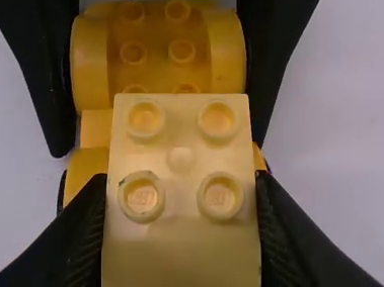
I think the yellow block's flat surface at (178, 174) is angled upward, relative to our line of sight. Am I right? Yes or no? Yes.
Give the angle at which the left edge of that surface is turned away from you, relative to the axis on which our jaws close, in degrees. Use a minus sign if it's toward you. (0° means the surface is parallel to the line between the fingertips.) -1
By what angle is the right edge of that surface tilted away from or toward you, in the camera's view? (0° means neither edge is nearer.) 0°.
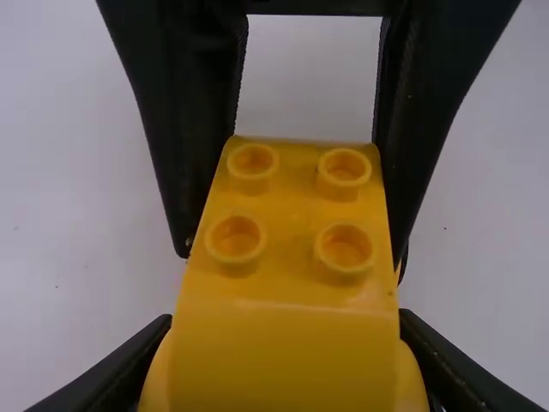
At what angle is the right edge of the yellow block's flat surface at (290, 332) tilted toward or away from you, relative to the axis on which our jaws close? Toward by 2°.
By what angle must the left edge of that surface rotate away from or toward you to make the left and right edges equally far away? Turn it toward me by 1°.
